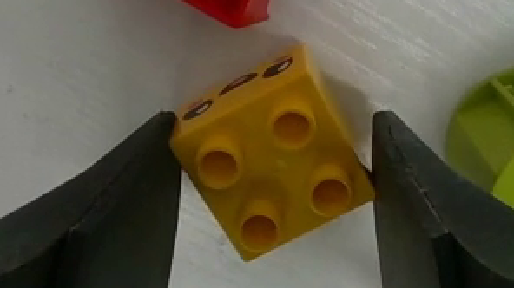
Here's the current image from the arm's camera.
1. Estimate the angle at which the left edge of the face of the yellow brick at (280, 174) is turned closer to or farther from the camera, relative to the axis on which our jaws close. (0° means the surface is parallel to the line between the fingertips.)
2 deg closer
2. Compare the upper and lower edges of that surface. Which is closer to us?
upper
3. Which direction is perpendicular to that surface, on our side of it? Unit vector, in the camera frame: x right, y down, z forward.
[-0.03, 0.31, -0.95]
